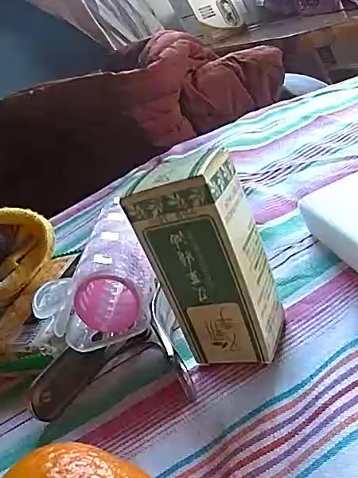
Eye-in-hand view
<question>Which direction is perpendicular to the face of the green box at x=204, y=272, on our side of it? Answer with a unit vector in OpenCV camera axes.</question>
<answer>x=-0.30, y=0.42, z=-0.86</answer>
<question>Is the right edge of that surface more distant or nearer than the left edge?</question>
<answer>Nearer</answer>
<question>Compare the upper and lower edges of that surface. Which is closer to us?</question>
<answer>Upper</answer>
